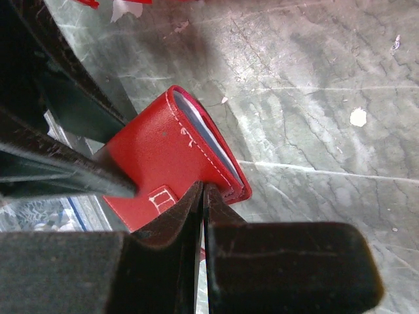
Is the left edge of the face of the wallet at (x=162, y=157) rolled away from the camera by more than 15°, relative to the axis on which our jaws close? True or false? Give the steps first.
Normal (right, down, forward): (-0.41, 0.36, -0.84)
Line between the fingertips: (1.00, 0.01, -0.02)
Result: true
